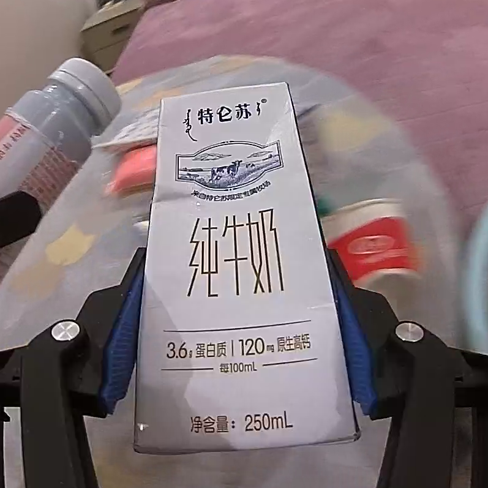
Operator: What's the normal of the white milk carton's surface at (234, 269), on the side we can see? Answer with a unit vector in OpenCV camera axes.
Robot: x=-0.09, y=-0.50, z=-0.86
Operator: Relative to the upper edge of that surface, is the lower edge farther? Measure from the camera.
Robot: no
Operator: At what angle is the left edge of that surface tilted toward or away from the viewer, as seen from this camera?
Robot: away by 7 degrees
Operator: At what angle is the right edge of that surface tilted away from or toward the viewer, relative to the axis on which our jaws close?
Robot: toward by 6 degrees
